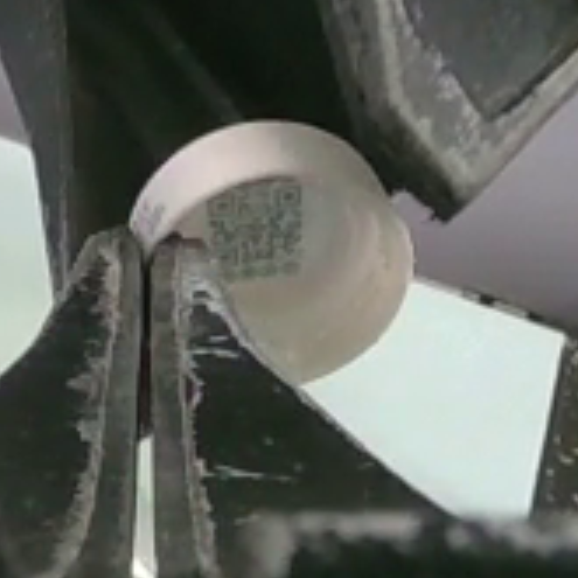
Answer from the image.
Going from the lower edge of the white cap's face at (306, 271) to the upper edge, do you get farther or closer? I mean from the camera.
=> Closer.
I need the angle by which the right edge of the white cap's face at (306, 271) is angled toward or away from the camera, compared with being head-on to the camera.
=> Away from the camera by 8 degrees.
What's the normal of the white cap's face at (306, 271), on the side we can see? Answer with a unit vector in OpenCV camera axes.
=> (0.11, 0.45, -0.89)
